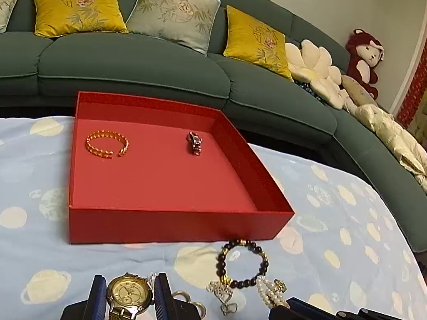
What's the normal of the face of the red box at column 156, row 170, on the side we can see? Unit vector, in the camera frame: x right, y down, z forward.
x=0.38, y=-0.78, z=-0.50

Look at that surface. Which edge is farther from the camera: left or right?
the right edge

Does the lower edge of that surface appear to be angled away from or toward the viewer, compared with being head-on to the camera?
toward

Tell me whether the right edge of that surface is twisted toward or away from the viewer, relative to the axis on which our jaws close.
away

